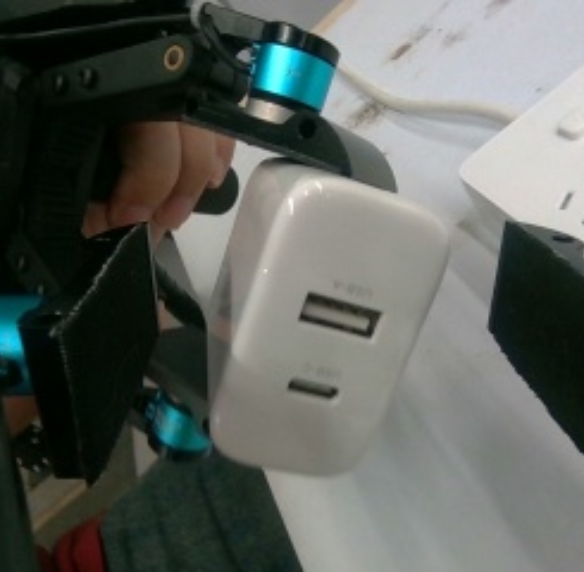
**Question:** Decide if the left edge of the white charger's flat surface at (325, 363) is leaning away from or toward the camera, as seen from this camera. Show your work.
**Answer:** Normal (right, down, forward): [0.09, 0.26, -0.96]
Result: toward the camera

